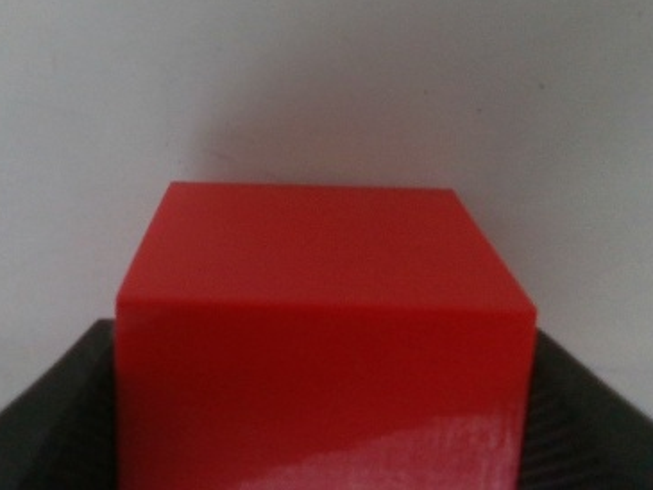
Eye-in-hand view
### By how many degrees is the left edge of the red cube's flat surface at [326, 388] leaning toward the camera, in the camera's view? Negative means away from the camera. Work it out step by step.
Normal (right, down, forward): [0.08, 0.34, -0.94]
Result: 5

